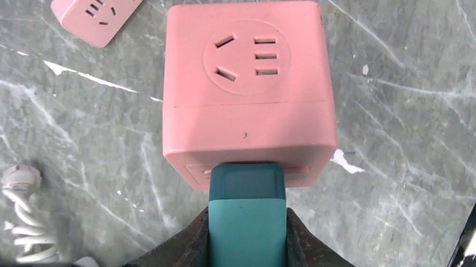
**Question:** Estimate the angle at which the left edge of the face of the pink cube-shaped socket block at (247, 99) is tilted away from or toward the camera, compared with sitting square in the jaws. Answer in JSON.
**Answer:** {"direction": "toward", "degrees": 1}

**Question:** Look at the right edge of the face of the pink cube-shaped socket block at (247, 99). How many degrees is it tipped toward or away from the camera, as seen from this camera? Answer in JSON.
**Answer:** {"direction": "toward", "degrees": 3}

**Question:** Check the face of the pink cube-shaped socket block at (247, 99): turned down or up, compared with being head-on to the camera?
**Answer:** up

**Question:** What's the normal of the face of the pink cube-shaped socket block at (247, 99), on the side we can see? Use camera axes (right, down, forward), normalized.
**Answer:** x=-0.07, y=-0.37, z=-0.92

